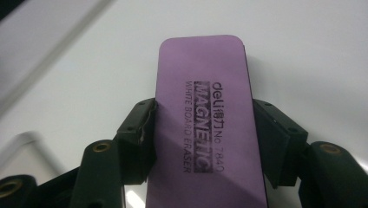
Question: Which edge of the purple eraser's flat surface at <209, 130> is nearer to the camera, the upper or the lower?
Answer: The lower edge

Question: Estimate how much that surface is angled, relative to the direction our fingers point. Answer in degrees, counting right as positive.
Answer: -7

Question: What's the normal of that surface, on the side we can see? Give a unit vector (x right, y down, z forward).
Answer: (-0.08, -0.34, -0.94)

